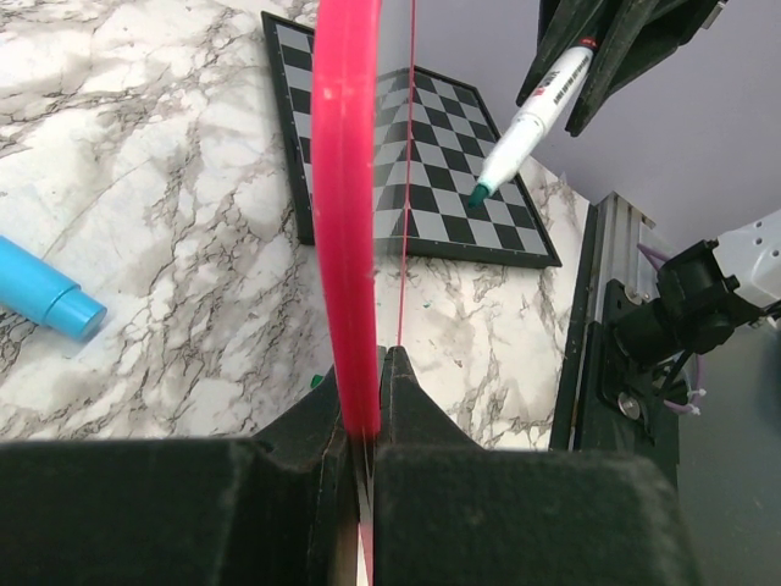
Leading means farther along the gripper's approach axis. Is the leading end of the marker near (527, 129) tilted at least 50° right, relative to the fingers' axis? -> no
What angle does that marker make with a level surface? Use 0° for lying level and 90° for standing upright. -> 14°
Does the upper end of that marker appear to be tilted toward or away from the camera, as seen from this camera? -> away from the camera
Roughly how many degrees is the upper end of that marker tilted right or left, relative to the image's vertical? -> right by 36°
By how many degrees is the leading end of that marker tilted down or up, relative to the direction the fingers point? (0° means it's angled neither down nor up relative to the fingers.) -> up by 5°
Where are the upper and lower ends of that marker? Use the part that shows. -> (593, 37) and (470, 208)
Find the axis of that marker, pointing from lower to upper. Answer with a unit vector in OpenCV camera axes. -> x=0.52, y=-0.70, z=0.49
